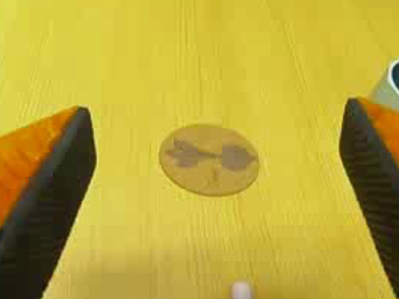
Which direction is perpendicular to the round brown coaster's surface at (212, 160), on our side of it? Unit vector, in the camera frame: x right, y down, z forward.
x=0.22, y=-0.53, z=-0.82

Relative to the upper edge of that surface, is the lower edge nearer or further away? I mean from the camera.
nearer

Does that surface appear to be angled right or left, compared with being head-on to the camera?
right

